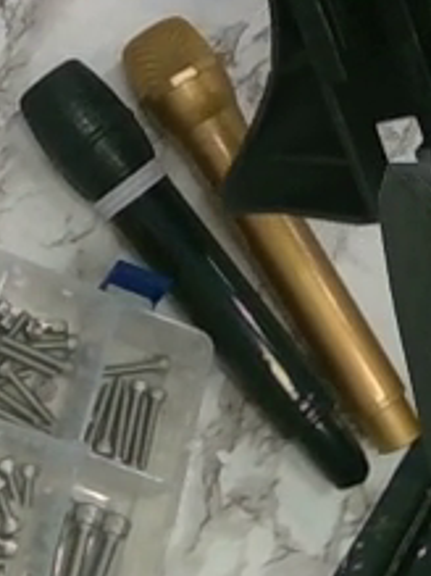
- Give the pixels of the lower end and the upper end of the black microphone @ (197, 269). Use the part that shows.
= (361, 480) and (45, 75)
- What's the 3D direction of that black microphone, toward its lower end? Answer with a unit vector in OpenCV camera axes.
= (0.61, 0.77, 0.18)
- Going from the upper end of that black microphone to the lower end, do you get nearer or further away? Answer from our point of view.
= further away
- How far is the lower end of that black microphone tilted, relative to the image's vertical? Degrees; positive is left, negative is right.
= -38
